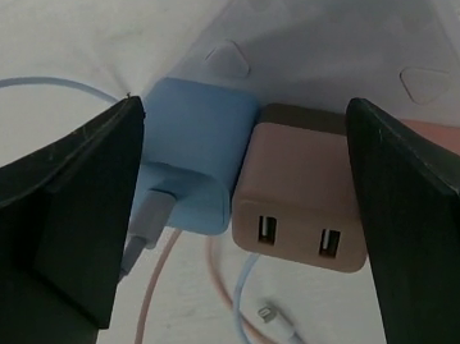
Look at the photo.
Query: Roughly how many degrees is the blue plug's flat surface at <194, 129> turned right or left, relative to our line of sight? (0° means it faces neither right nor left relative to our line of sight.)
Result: right by 4°
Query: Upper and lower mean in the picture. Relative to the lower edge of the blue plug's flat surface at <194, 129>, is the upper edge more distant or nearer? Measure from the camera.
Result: more distant
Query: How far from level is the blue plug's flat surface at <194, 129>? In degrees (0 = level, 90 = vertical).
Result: 77°
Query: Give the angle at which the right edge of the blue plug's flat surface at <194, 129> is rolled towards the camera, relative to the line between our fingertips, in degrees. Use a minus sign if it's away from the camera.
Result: -7
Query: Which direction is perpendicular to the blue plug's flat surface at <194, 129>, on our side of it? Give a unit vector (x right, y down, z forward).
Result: x=0.09, y=-0.68, z=-0.73
